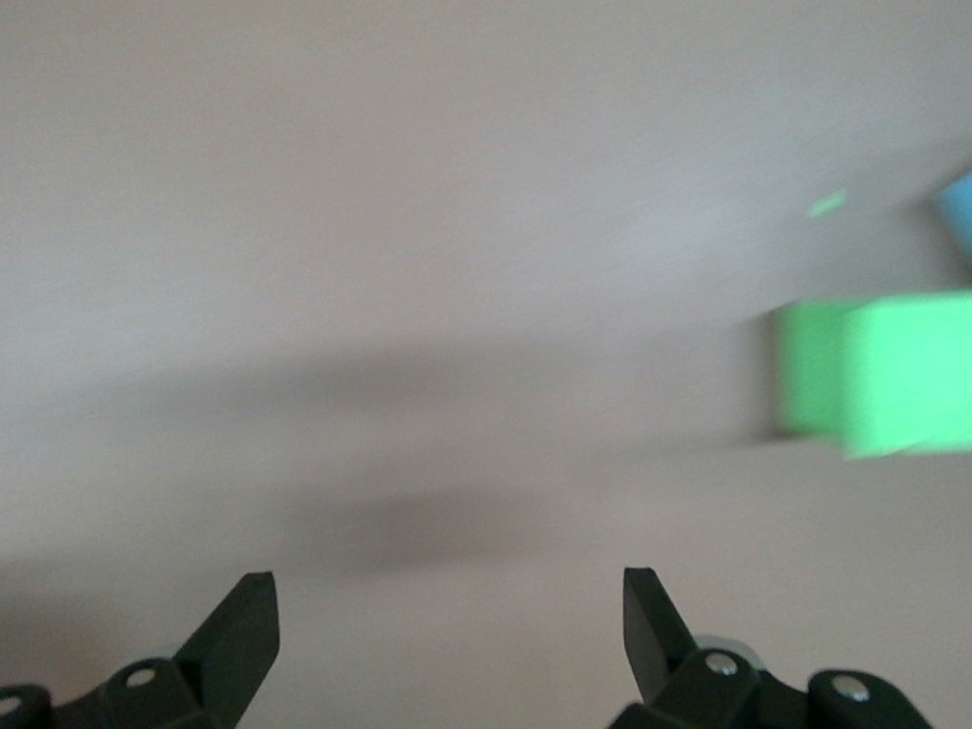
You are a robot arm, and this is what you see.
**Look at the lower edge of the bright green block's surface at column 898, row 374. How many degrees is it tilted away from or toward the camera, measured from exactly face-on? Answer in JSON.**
{"direction": "away", "degrees": 8}

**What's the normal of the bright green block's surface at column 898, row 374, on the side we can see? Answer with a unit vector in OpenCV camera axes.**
(-0.04, 0.11, -0.99)

